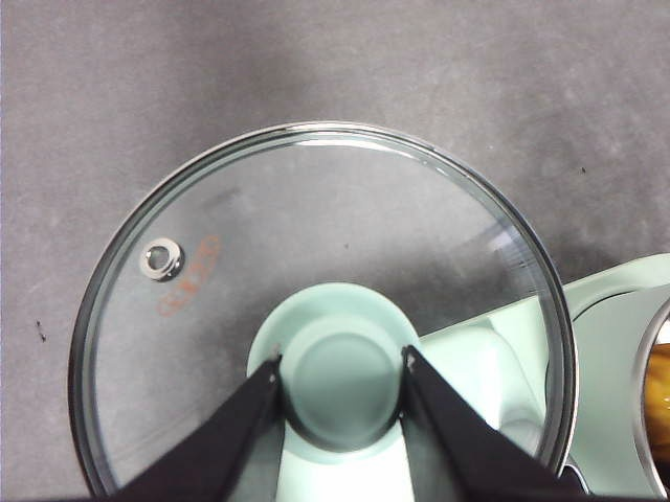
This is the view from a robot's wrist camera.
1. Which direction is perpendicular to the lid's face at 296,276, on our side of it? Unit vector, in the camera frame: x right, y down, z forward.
[0.13, -0.21, -0.97]
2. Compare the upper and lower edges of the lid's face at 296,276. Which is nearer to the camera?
lower
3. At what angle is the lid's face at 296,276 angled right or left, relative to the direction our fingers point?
10° right
